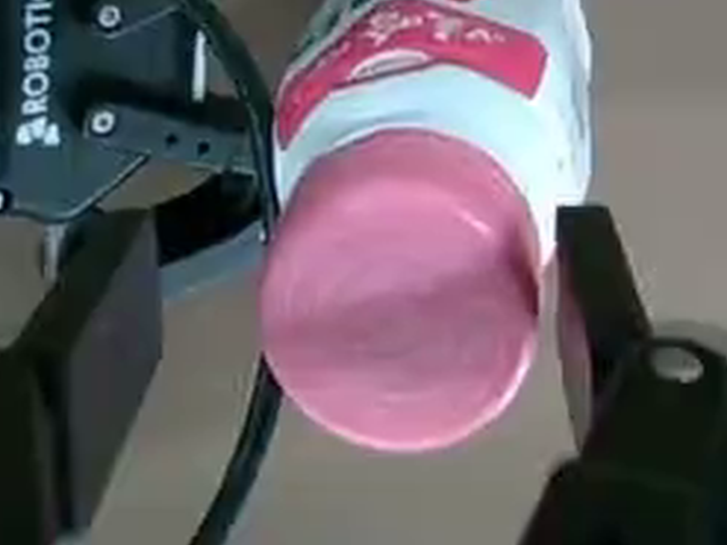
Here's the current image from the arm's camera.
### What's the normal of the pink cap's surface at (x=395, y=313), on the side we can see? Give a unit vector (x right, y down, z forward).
(0.00, 0.36, -0.93)

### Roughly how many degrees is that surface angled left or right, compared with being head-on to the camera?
Right by 1 deg.

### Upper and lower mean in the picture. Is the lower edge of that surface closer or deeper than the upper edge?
Deeper.

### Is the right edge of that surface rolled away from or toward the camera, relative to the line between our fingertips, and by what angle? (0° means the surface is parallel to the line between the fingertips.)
Away from the camera by 3 deg.

